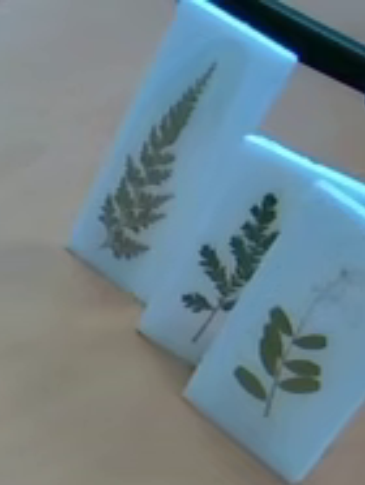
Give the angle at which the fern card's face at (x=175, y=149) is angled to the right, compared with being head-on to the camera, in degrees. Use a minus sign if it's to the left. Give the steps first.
Normal (right, down, forward): (-0.55, 0.10, -0.83)
Result: -34
